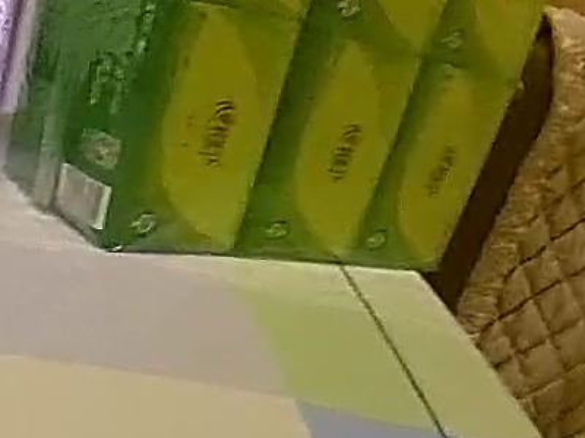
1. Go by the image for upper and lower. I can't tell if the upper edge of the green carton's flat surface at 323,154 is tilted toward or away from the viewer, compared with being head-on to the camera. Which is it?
Toward
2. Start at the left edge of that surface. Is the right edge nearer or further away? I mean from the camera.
Further away
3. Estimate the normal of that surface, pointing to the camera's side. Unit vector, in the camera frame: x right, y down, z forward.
[0.62, 0.45, -0.65]
